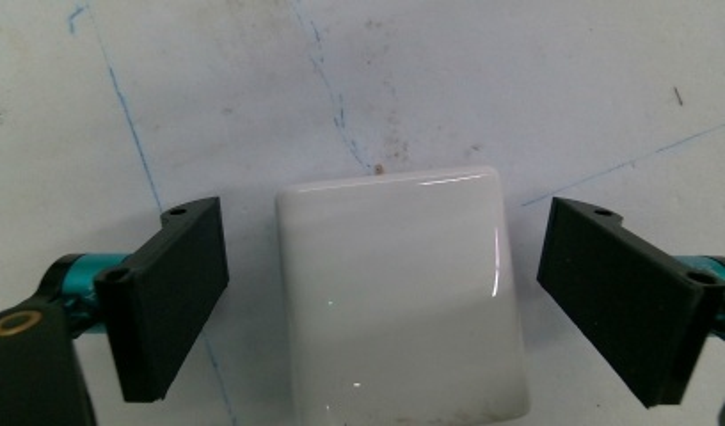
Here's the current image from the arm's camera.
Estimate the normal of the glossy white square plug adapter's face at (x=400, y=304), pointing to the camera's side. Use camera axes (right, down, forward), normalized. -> [0.05, -0.11, -0.99]
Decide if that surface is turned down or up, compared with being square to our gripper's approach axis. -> Up
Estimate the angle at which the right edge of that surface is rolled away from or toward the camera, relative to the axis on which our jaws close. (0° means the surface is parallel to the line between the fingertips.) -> Away by 1°
